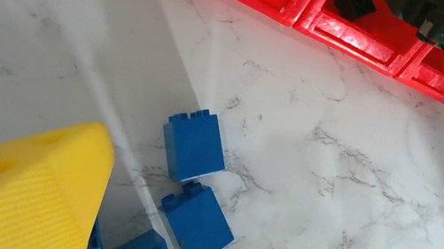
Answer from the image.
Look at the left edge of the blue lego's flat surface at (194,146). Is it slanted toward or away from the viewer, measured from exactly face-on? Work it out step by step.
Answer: Normal (right, down, forward): (0.32, -0.07, -0.94)
Result: Toward the viewer
